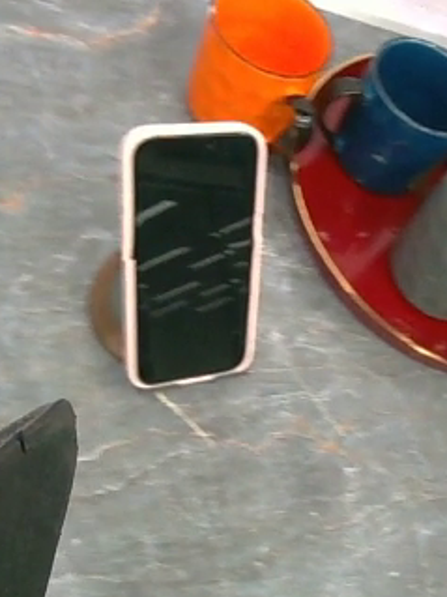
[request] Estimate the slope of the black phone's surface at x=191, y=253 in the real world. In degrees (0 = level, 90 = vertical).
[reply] 53 degrees.
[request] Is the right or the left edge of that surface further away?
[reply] Right.
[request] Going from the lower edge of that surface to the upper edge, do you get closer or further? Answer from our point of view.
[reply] Closer.
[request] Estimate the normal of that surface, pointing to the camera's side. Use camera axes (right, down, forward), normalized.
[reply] [0.35, 0.44, -0.82]
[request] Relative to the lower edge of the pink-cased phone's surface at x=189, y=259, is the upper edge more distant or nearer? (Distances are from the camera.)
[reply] Nearer.
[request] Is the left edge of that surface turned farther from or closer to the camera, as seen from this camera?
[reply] Closer.
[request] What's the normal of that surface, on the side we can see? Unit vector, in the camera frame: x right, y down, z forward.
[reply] [0.35, 0.44, -0.82]
